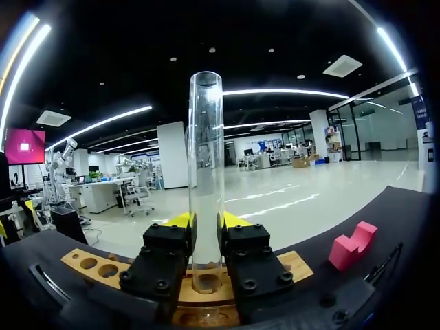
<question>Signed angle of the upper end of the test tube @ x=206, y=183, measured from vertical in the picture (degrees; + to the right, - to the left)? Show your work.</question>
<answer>Ends: upper x=206, y=71; lower x=207, y=293
Result: 0</answer>
